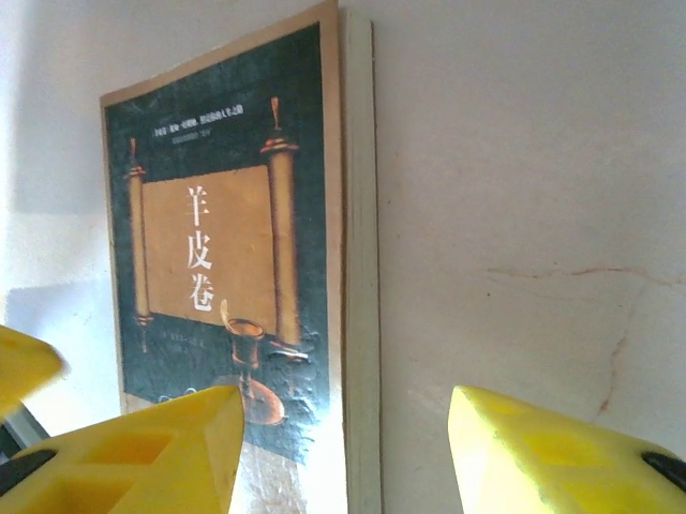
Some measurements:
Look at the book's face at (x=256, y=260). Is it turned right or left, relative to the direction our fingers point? Left
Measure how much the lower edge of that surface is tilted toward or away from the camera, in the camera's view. 7 deg away from the camera
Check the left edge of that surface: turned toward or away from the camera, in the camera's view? Away from the camera
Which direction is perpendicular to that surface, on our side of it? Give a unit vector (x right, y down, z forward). x=-0.58, y=0.08, z=-0.81
